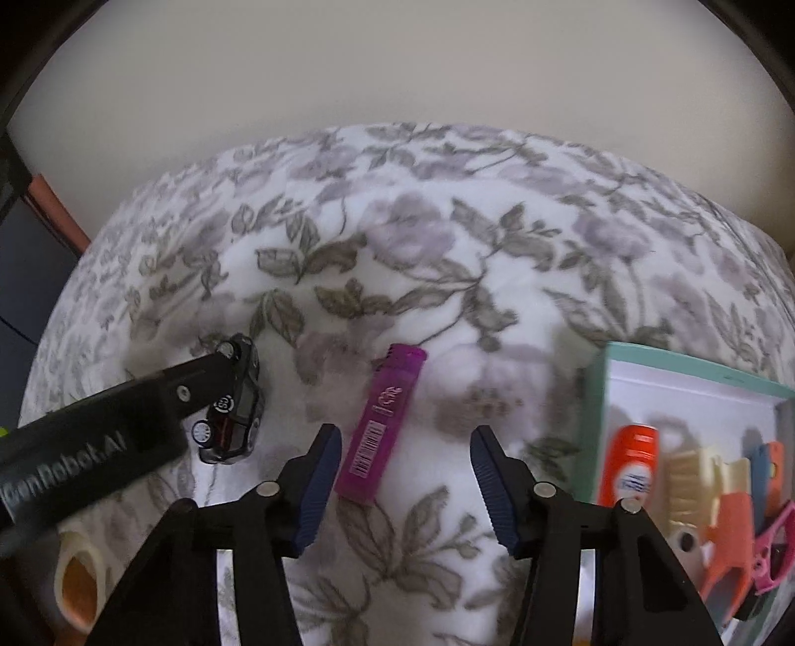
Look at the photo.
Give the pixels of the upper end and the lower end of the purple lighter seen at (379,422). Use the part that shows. (408,343) and (350,499)
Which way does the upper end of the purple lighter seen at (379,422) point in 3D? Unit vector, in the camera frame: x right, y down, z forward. x=0.33, y=-0.84, z=0.43
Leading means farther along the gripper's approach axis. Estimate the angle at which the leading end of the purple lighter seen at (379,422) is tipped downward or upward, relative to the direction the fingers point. up by 53 degrees
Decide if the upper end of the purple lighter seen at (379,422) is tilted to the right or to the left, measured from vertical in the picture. right
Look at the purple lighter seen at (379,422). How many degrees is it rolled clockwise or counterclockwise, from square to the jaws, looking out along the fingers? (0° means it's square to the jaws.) CW by 23 degrees
